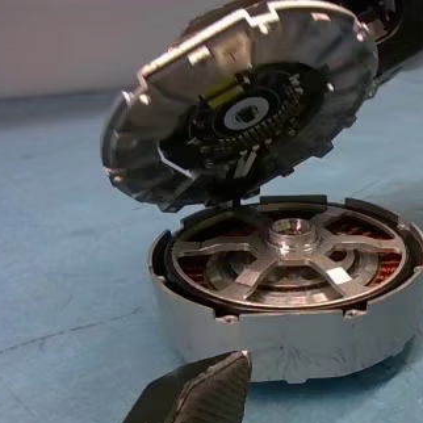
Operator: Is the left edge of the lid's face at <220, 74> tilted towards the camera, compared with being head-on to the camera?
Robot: yes
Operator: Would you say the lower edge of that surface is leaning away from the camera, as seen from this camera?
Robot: yes
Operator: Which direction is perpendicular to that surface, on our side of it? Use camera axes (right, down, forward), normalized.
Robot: [0.43, 0.82, -0.37]
